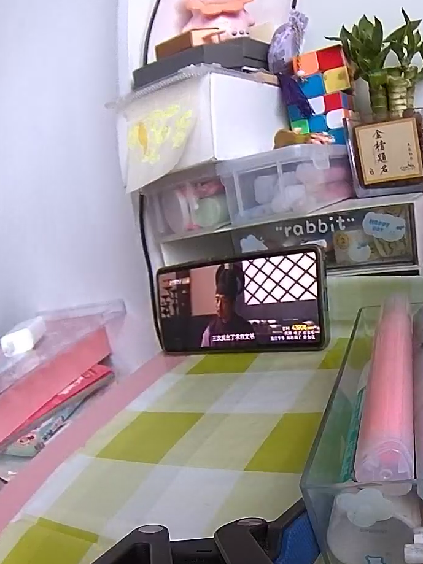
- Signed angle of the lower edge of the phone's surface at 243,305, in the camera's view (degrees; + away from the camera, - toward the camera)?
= 6
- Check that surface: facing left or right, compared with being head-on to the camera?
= Left.
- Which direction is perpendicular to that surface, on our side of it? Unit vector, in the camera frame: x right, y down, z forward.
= [-0.60, 0.04, -0.80]
